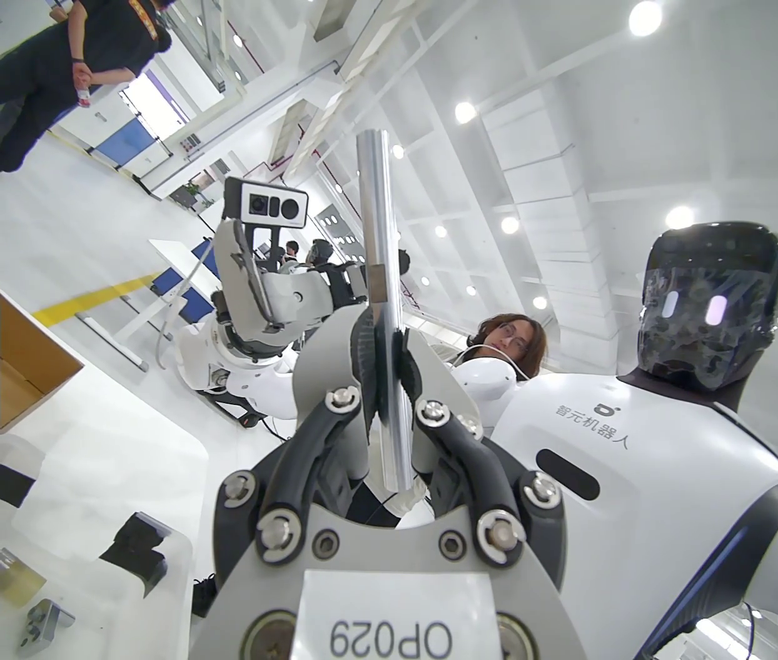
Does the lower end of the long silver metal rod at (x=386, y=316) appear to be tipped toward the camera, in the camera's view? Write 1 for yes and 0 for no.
0

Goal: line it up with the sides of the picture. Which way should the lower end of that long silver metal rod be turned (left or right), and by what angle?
turn it left by 4°

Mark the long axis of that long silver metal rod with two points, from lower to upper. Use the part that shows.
(x=399, y=491) and (x=372, y=129)

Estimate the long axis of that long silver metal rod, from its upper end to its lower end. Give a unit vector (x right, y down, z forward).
[0.07, 0.99, 0.15]

